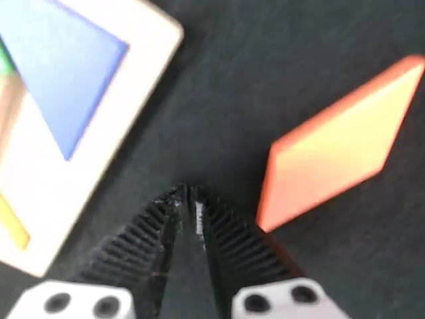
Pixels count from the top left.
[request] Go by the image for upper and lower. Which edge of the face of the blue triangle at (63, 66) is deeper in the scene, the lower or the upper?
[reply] the lower edge
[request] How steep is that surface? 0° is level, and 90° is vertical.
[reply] 2°
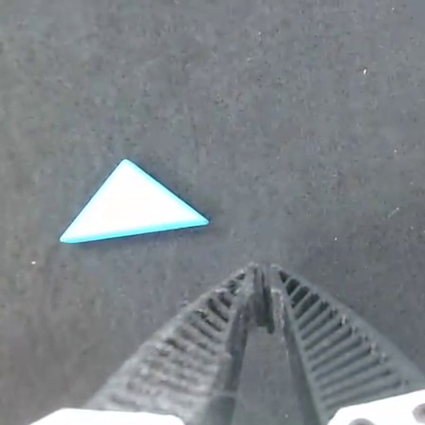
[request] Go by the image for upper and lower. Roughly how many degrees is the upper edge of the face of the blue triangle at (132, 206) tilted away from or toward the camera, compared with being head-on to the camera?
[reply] 8° away from the camera
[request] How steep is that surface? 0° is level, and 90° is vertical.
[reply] 1°
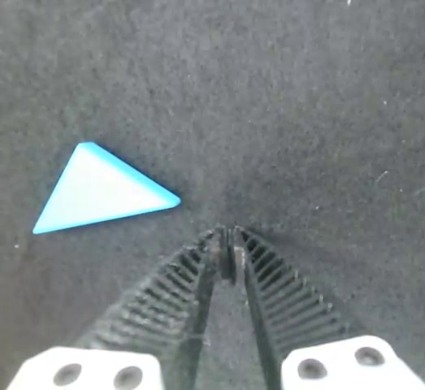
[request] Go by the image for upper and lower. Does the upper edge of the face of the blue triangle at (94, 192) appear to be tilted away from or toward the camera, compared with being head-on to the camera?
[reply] toward the camera
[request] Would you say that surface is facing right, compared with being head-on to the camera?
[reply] no
